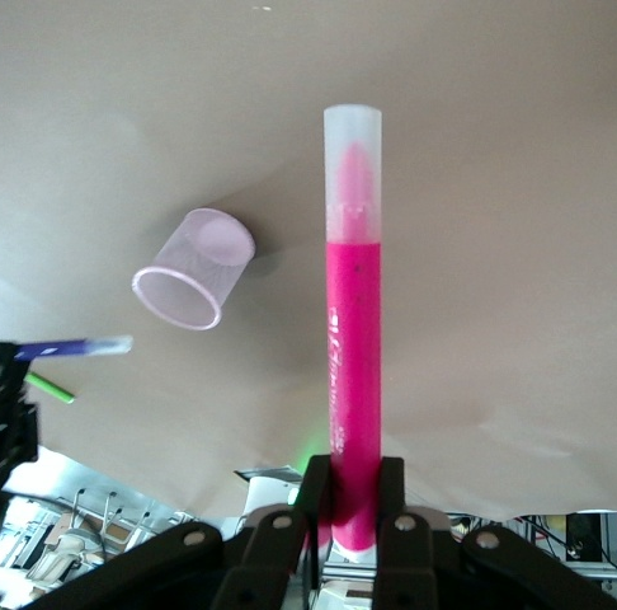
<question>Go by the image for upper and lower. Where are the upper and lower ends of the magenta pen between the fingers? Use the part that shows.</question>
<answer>(350, 105) and (355, 558)</answer>
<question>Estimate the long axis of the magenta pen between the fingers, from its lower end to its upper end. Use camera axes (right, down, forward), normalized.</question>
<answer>[-0.02, -0.99, -0.15]</answer>
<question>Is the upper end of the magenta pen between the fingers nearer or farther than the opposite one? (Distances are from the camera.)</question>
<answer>Nearer</answer>
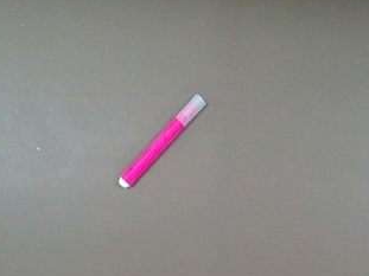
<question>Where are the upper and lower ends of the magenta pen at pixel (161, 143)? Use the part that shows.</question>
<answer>(202, 98) and (121, 186)</answer>
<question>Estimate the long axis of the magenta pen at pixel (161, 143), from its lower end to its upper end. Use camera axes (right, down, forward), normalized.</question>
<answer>[0.69, -0.72, 0.12]</answer>
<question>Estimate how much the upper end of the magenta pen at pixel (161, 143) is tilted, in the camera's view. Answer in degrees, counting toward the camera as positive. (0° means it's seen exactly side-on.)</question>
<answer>-5</answer>
